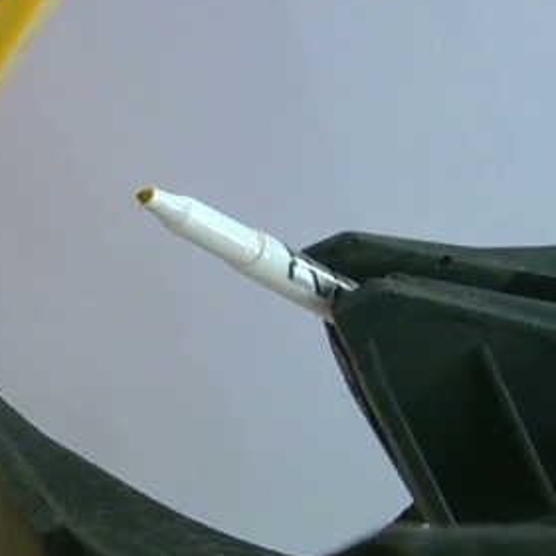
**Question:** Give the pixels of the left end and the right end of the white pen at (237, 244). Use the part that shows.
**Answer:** (140, 190) and (342, 303)

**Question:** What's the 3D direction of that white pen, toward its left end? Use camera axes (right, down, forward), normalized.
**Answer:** [-0.64, -0.39, -0.66]

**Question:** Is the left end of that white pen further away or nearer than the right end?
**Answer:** Nearer

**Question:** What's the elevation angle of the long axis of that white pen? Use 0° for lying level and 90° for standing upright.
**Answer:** 34°

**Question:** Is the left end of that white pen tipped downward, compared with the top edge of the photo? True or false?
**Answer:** False

